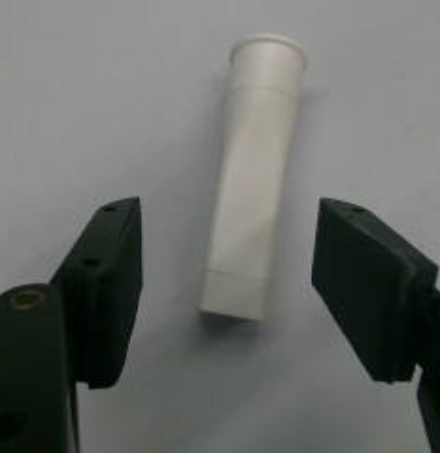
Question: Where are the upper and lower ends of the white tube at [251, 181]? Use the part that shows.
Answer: [269, 34] and [234, 316]

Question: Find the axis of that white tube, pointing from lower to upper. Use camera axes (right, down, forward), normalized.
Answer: [0.13, -0.98, 0.15]

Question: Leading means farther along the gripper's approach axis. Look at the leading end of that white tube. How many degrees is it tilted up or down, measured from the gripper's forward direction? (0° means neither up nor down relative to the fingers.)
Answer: 64° up

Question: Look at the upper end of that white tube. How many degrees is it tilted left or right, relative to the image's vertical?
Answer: 7° right

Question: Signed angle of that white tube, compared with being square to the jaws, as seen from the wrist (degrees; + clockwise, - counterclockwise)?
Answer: 9

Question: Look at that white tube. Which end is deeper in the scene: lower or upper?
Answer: upper

